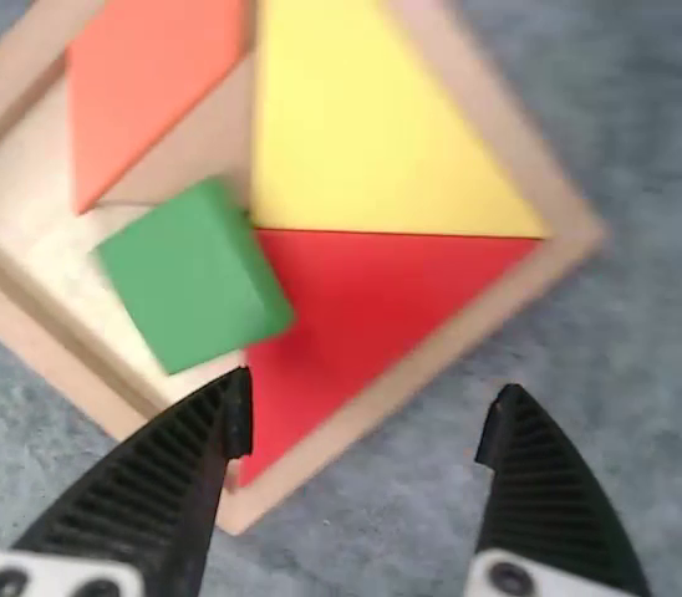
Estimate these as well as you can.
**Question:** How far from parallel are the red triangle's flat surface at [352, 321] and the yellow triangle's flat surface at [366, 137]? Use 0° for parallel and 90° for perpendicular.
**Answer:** 2 degrees

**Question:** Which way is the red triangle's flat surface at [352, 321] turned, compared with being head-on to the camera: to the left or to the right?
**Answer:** To the right

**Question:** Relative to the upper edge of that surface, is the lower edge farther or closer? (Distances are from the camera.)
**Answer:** Farther

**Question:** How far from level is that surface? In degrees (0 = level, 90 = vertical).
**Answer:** 1 degree

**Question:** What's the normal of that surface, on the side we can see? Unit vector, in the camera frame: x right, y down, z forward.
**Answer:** x=0.12, y=0.31, z=-0.94

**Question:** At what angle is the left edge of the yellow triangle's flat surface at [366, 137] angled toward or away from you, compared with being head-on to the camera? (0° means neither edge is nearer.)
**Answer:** 10 degrees toward me

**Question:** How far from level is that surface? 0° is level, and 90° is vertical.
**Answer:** 1 degree

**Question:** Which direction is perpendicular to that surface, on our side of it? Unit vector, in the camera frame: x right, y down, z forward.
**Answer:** x=0.14, y=0.28, z=-0.95

